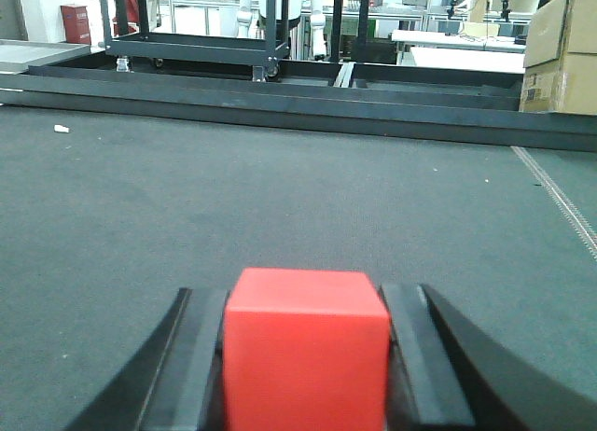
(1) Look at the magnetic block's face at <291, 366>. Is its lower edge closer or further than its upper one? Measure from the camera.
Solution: further
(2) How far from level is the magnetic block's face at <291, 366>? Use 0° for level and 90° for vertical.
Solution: 73 degrees
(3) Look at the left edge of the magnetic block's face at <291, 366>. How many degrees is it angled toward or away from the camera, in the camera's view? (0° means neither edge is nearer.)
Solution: toward by 1 degree
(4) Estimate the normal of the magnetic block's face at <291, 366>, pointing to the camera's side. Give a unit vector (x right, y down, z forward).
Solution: x=0.04, y=0.22, z=-0.98
